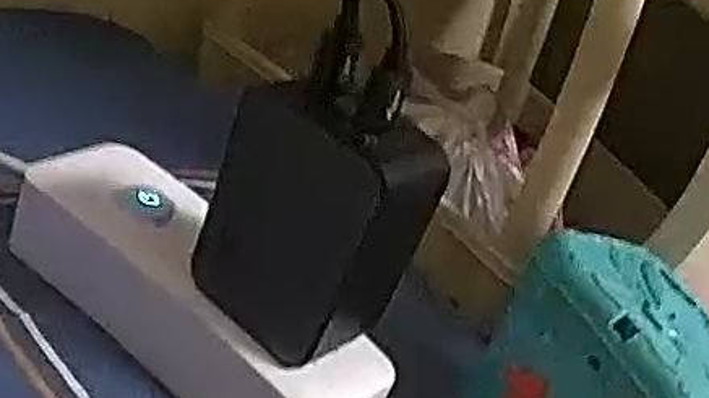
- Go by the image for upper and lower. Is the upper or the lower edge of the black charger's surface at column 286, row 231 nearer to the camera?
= the upper edge
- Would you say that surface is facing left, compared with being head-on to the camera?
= yep
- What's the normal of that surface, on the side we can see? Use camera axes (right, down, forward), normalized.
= x=-0.48, y=0.27, z=-0.84
